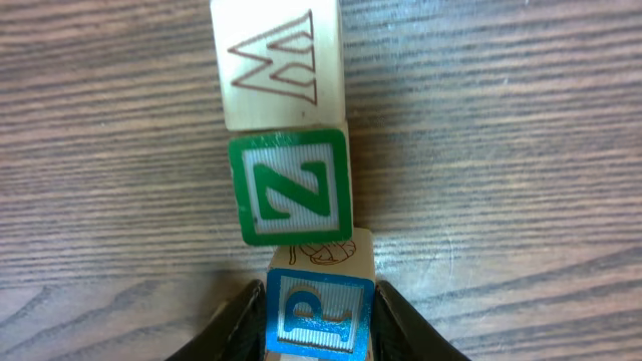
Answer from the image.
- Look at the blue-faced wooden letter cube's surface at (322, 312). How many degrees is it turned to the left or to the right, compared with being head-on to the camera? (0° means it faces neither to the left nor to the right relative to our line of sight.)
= Left by 4 degrees.
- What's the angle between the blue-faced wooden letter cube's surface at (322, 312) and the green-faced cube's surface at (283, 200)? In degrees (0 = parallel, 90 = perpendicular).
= 12 degrees.
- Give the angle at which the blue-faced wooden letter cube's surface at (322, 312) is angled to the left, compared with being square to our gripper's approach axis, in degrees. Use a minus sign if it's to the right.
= 4
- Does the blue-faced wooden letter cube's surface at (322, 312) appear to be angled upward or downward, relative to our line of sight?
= Down.
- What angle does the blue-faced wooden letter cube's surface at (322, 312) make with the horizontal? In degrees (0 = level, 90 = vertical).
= 11 degrees.
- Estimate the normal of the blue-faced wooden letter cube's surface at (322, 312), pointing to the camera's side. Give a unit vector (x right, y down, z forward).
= (-0.07, 0.09, -0.99)
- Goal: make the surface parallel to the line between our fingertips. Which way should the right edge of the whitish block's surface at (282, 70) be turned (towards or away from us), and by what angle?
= Turn it away from us by 4 degrees.
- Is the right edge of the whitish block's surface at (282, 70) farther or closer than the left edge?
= Closer.
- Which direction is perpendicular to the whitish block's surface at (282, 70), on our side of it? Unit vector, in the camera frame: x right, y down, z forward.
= (-0.07, 0.27, -0.96)
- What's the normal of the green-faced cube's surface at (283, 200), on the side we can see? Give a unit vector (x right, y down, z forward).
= (-0.07, 0.29, -0.96)
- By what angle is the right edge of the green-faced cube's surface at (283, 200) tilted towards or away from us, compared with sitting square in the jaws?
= Towards by 4 degrees.
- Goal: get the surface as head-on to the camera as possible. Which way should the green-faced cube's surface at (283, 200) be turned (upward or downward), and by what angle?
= Turn it up by 20 degrees.
